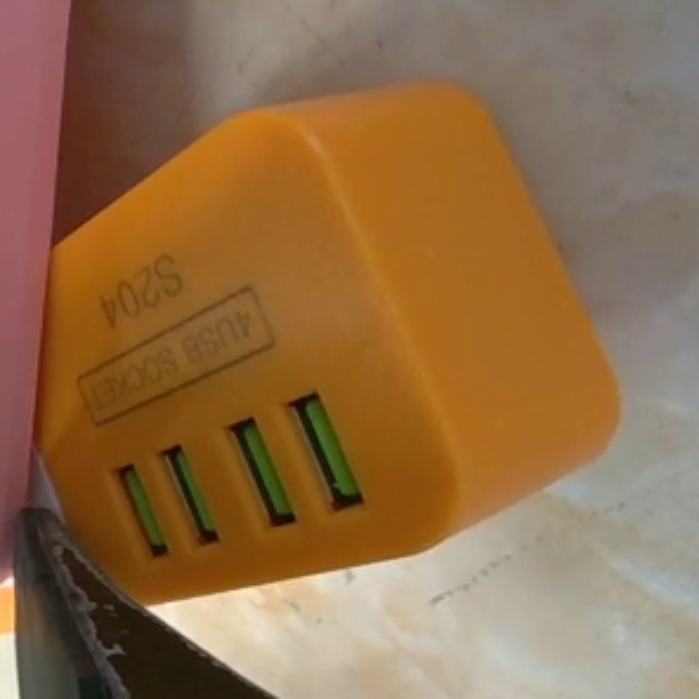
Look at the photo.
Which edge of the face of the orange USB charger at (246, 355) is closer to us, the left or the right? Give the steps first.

Normal (right, down, forward): [-0.52, 0.25, -0.82]
Result: Right

